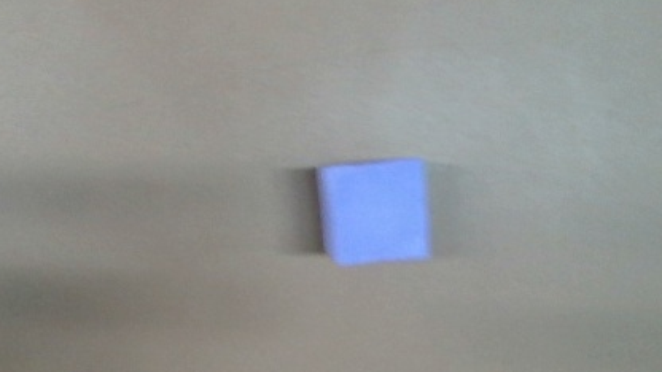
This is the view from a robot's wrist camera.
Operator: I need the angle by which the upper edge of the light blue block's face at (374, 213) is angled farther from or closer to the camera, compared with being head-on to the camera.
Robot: closer by 7°
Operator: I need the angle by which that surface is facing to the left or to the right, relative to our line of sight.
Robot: right by 9°
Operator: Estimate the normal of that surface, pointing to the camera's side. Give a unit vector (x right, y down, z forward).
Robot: [0.09, 0.07, -0.99]
